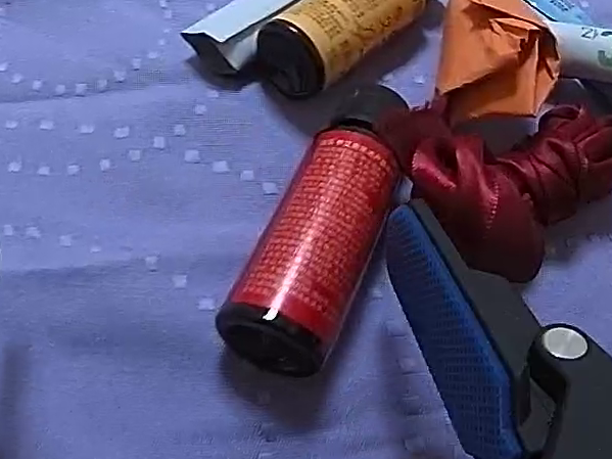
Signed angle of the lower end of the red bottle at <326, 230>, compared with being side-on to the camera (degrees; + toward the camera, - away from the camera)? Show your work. Ends: lower <256, 365>; upper <390, 90>
Axis, upper to lower (right, down, forward): (-0.39, 0.77, -0.50)
Result: 33
